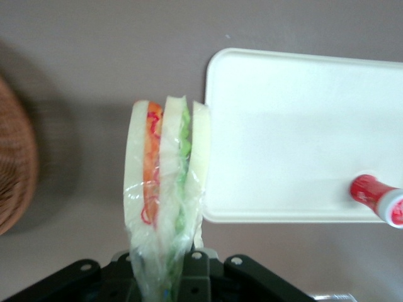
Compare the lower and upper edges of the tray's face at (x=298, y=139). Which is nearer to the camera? upper
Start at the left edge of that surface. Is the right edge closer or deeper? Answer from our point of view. deeper
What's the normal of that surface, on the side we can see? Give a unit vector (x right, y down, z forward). [0.09, 0.27, -0.96]
